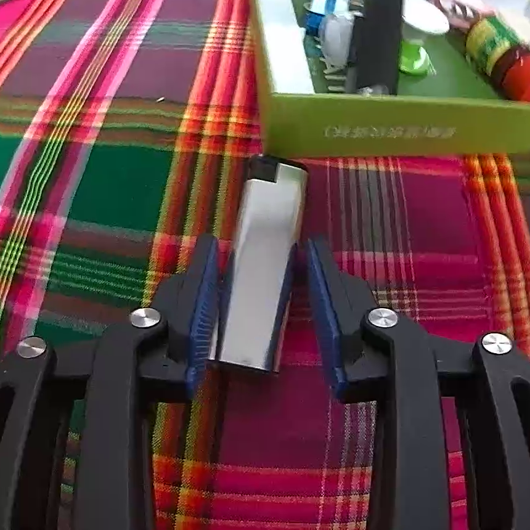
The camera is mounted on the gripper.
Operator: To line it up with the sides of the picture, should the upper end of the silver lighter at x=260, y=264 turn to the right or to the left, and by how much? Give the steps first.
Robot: Ends: upper x=281, y=158; lower x=239, y=369
Result: Turn it 11 degrees left
